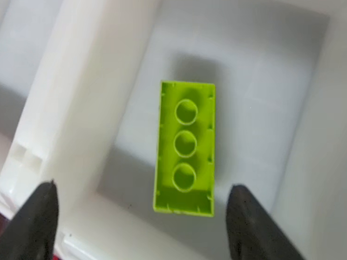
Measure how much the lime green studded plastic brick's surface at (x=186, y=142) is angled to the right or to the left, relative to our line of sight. 3 deg left.
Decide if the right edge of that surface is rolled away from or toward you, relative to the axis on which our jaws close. Toward.
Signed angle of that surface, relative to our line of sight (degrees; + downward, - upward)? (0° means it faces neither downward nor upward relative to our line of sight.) 2
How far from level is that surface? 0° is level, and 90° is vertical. 9 deg.
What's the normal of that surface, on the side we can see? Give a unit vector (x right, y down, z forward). [-0.10, -0.01, -1.00]
